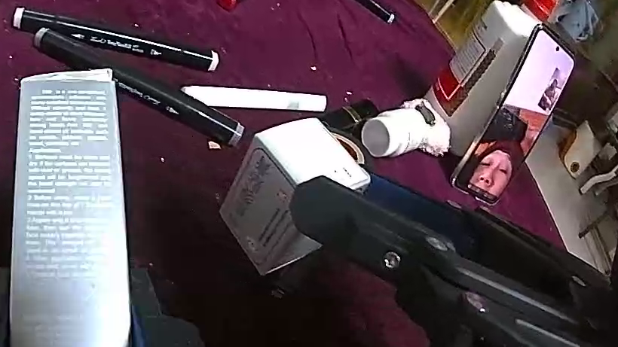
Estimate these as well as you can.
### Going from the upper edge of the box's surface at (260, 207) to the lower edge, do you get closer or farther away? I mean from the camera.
farther away

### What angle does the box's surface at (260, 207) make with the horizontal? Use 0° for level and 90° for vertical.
86°

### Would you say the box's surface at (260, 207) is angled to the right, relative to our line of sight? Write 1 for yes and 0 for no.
0

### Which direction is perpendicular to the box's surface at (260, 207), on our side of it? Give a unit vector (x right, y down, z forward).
(-0.63, 0.27, -0.73)

